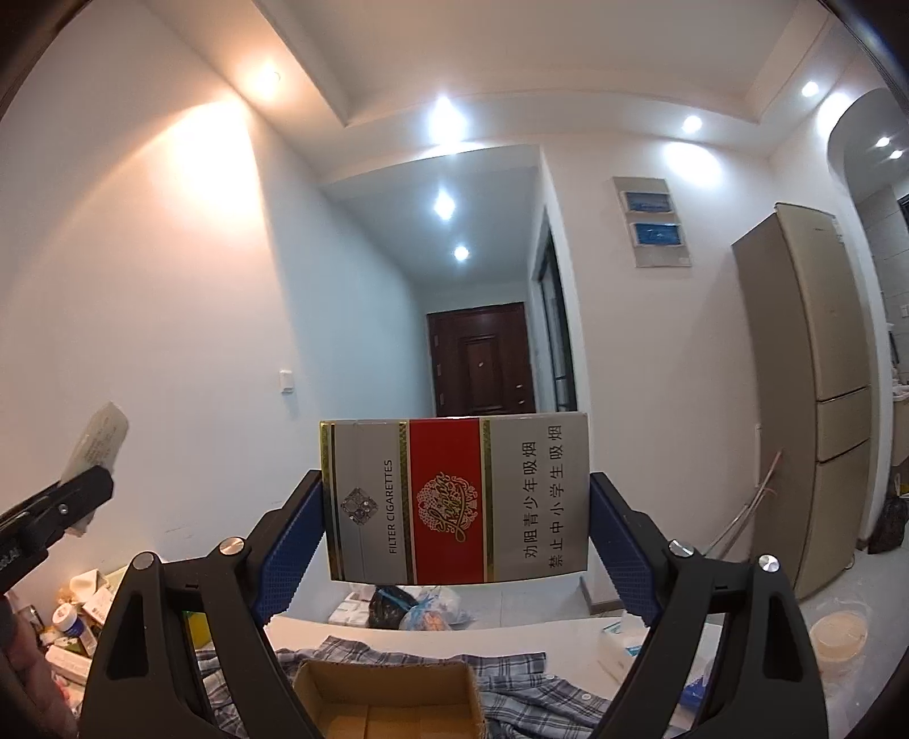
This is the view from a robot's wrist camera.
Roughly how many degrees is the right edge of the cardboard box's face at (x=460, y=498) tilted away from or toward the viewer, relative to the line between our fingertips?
Toward the viewer by 1°
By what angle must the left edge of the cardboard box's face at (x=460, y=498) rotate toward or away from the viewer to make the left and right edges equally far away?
Turn it away from the viewer by 1°
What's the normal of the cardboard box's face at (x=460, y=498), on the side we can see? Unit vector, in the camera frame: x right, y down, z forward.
[0.00, -0.20, -0.98]
